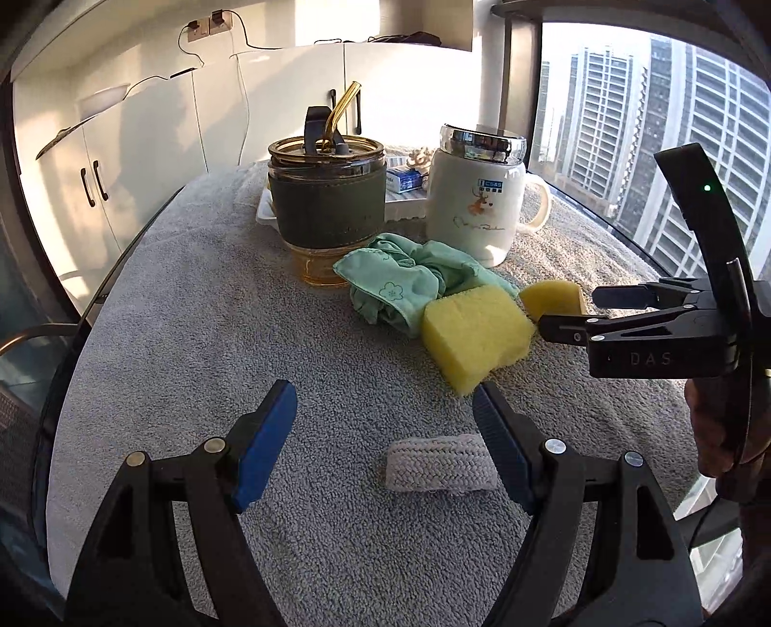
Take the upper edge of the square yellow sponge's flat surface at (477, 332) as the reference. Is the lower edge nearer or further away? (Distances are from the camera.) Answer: nearer
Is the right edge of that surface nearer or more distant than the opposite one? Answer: more distant
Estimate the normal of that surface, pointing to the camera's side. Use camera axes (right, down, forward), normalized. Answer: (0.09, -0.65, -0.75)
